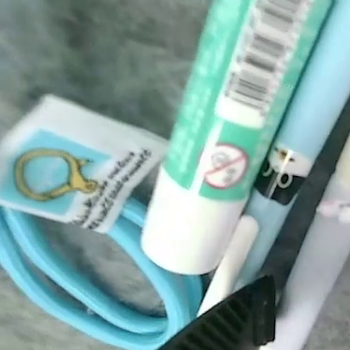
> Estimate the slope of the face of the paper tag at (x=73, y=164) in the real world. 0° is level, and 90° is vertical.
25°.
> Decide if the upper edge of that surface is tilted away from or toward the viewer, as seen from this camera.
Toward.
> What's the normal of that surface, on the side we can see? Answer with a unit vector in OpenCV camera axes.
[0.14, 0.49, -0.86]
